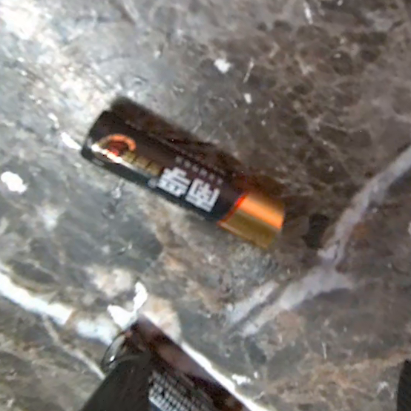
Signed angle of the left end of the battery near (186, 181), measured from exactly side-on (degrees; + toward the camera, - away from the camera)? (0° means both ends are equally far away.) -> 5
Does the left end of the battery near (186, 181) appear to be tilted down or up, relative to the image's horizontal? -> Up.
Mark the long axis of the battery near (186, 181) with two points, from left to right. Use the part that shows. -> (90, 130) and (279, 231)
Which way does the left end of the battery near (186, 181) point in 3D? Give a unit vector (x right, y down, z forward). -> x=-0.89, y=-0.44, z=-0.14
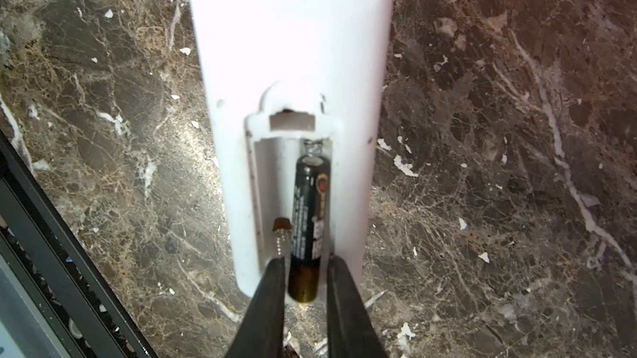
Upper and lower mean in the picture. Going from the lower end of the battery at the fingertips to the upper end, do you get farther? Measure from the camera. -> No.
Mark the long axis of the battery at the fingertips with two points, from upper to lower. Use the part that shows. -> (316, 142) and (300, 302)
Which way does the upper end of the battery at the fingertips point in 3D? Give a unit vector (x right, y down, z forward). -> x=0.10, y=-0.90, z=-0.42
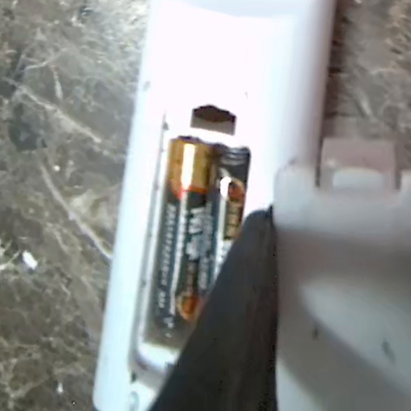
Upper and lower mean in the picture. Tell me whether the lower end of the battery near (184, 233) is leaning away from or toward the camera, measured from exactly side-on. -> Away from the camera.
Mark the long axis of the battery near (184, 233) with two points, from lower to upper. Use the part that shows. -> (176, 340) and (191, 138)
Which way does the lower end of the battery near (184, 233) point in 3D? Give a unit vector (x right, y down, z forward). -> x=-0.03, y=0.92, z=0.40
